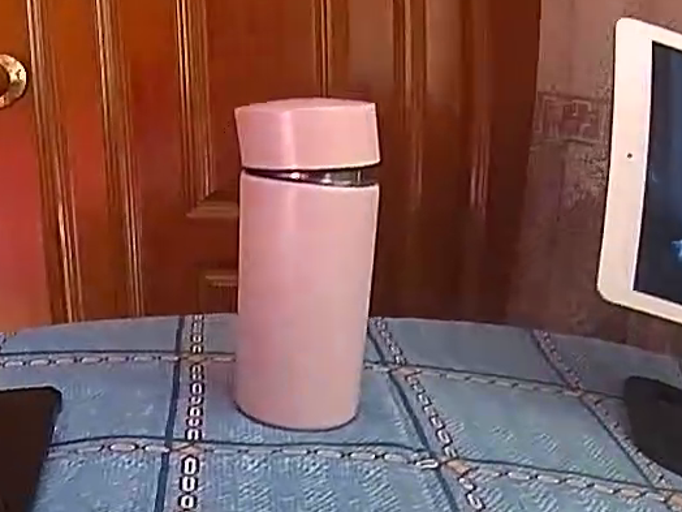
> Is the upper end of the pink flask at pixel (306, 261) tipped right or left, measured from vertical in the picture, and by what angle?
right by 4°
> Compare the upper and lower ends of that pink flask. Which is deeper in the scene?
lower
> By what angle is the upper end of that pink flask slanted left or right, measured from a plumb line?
right by 1°
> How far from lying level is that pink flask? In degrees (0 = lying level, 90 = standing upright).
88°
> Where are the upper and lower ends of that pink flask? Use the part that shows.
(316, 94) and (291, 431)
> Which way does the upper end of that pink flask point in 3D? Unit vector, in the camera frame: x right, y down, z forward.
(0.11, -0.97, -0.23)
